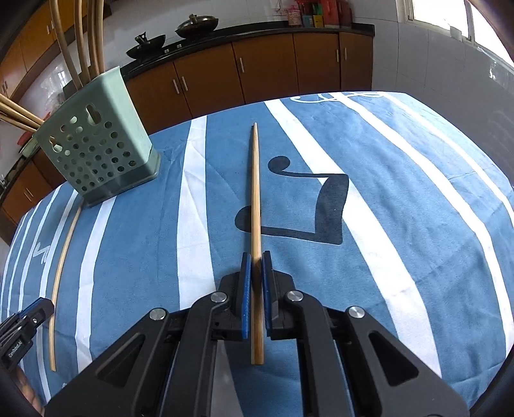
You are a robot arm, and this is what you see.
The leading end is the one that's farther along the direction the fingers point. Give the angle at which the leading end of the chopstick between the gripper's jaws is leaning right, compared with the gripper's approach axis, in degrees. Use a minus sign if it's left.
-1
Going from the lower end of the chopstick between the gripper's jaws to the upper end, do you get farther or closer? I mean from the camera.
farther
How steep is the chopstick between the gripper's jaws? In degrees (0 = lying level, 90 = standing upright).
1°
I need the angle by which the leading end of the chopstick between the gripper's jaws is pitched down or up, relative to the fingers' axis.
34° up
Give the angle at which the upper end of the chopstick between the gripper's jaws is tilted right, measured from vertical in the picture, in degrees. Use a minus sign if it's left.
-1
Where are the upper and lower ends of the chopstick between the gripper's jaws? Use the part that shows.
(255,123) and (257,364)
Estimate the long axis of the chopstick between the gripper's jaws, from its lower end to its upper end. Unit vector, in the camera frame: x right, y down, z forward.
x=-0.01, y=-0.76, z=0.65
